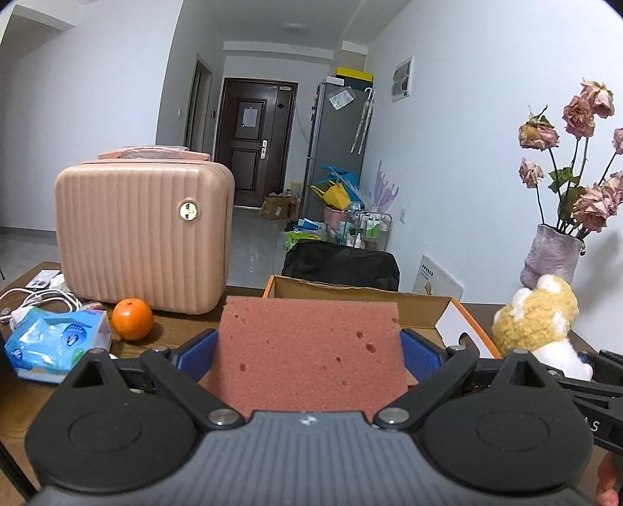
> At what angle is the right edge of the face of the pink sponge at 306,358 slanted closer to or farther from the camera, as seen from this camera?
closer to the camera by 1 degree
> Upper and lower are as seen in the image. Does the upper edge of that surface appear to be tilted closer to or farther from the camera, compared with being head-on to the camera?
farther from the camera
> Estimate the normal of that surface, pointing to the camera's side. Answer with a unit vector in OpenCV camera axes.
(-0.01, -0.76, -0.66)
